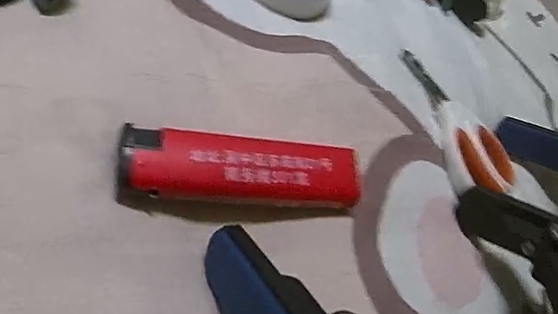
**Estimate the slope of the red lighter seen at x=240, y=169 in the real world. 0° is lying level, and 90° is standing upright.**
1°

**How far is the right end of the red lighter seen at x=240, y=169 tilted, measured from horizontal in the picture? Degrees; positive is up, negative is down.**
-6

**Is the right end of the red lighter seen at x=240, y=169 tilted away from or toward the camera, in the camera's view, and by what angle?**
24° away

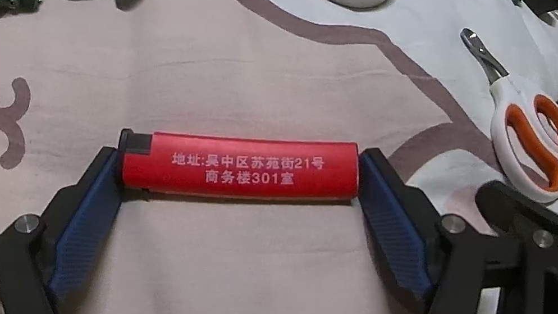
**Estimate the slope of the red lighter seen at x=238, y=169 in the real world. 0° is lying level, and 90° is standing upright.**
2°

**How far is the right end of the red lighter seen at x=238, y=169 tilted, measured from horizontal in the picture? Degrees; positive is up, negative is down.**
-4

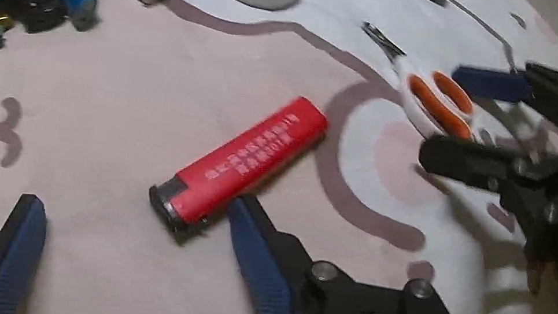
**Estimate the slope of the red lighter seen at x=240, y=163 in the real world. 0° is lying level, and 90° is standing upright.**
1°

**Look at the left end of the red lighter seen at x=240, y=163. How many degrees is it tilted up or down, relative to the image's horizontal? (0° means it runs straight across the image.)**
34° down

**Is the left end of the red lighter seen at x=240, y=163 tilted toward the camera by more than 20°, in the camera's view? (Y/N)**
Y

